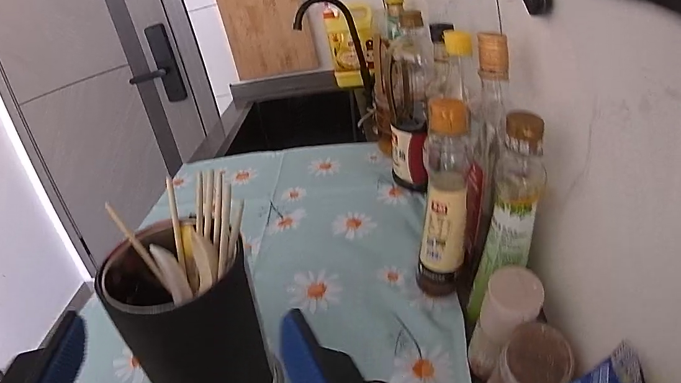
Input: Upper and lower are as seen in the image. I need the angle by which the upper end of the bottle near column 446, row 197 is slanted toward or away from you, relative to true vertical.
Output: away from me by 5°
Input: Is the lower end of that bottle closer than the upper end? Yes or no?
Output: no
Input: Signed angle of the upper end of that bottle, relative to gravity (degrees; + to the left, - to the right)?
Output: 1
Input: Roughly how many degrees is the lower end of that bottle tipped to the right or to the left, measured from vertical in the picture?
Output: to the left by 3°
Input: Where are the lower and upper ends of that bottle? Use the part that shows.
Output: column 435, row 296 and column 445, row 97
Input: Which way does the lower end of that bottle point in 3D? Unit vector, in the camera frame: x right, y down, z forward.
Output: x=0.08, y=0.90, z=0.43
